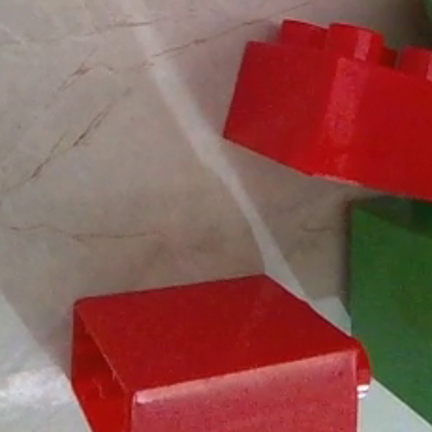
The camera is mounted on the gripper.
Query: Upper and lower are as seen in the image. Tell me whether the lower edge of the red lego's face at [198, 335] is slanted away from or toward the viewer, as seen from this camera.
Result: Toward
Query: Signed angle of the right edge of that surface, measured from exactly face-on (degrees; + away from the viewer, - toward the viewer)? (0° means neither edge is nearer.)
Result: 6
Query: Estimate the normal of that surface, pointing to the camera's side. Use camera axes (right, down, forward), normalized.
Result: x=0.06, y=-0.95, z=-0.31
